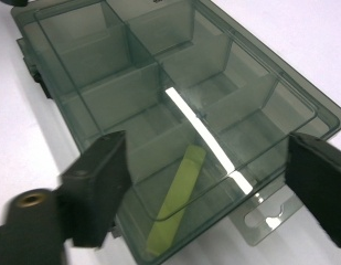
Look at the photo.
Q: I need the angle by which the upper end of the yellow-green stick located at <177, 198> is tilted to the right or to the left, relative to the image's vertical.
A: to the right by 22°
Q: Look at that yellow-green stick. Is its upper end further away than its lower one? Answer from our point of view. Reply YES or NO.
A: YES
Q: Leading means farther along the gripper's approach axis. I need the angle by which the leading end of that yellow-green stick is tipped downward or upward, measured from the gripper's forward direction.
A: upward by 41°
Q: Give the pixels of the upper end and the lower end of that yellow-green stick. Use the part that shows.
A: <199, 146> and <154, 256>
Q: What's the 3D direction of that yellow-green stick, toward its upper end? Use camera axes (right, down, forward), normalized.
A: x=0.40, y=-0.80, z=0.46
